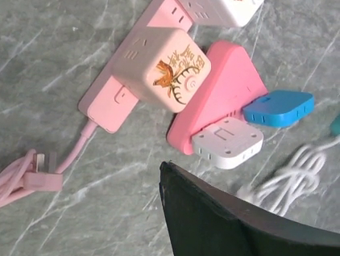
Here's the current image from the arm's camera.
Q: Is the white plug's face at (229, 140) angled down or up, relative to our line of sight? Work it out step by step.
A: Normal (right, down, forward): [-0.04, -0.80, -0.59]
Result: Up
